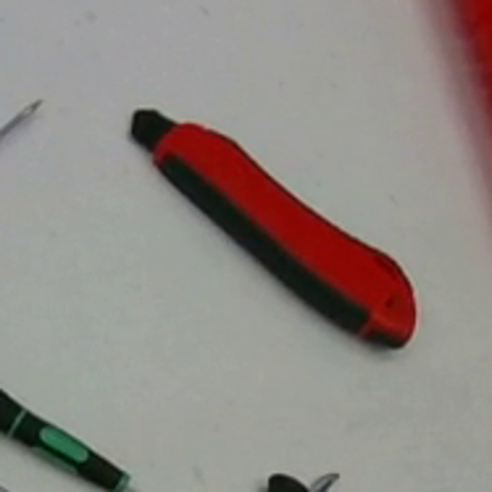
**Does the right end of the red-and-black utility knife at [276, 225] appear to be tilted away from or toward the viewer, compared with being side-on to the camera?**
toward the viewer

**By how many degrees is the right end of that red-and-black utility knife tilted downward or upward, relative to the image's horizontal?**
40° downward

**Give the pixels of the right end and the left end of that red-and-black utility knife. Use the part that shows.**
[409, 336] and [137, 110]

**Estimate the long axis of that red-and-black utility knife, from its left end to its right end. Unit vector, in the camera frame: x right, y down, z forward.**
x=0.77, y=0.62, z=-0.16

